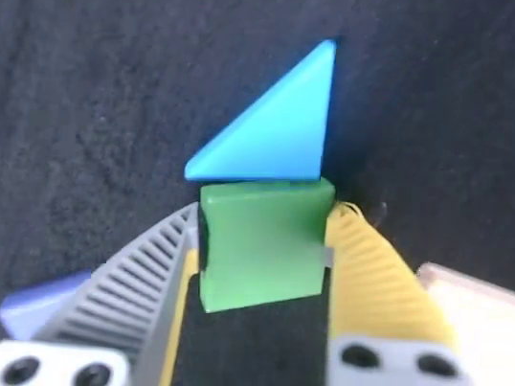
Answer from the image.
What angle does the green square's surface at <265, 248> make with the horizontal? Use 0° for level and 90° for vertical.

5°

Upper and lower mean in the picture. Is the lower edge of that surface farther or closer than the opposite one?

farther

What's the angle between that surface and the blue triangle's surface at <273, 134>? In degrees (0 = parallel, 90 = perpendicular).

4°

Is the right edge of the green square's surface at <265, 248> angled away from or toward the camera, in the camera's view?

away from the camera

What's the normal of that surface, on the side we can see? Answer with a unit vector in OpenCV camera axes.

x=0.15, y=0.49, z=-0.86

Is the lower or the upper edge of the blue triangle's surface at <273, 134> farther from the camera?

the lower edge

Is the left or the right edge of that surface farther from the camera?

the right edge

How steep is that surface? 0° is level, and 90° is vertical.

3°

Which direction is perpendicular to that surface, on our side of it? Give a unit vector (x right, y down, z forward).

x=0.09, y=0.53, z=-0.84

